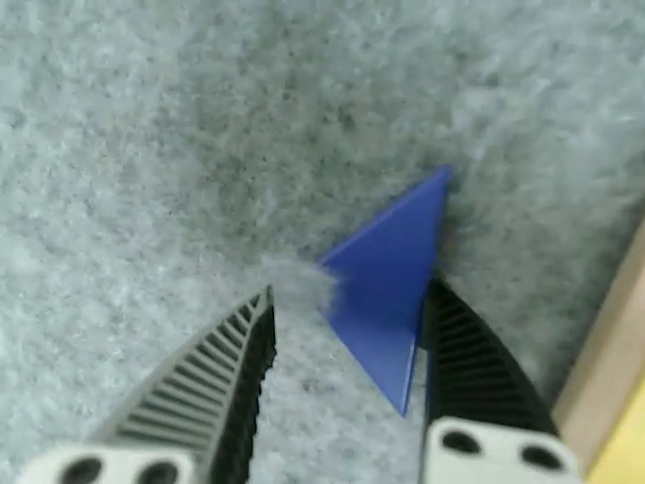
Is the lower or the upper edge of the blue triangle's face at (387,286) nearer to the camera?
upper
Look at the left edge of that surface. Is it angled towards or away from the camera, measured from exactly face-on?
away
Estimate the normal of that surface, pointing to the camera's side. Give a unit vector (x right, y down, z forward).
[-0.27, 0.14, -0.95]
